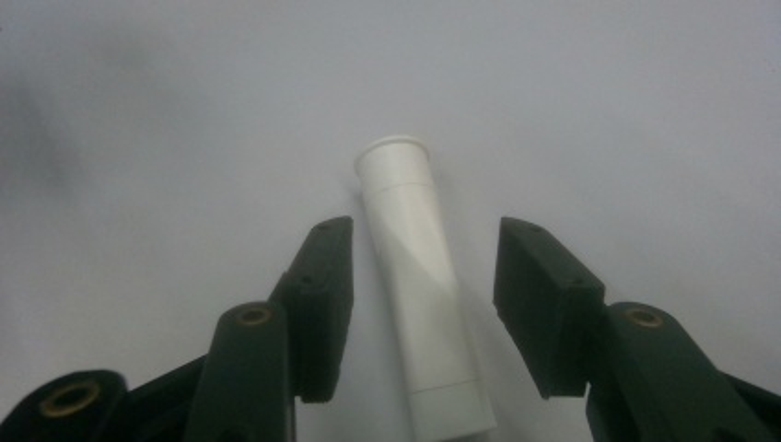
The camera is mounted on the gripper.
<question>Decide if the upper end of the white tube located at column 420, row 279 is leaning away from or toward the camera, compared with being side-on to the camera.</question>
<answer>Away</answer>
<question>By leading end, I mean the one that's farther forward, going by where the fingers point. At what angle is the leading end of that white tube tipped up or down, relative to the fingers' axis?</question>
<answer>44 deg up</answer>
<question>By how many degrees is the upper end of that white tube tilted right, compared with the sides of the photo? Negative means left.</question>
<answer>-14</answer>
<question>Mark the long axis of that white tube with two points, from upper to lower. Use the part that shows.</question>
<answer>column 384, row 138 and column 459, row 436</answer>
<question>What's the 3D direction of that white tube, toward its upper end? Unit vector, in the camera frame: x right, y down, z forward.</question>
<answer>(-0.20, -0.86, 0.47)</answer>
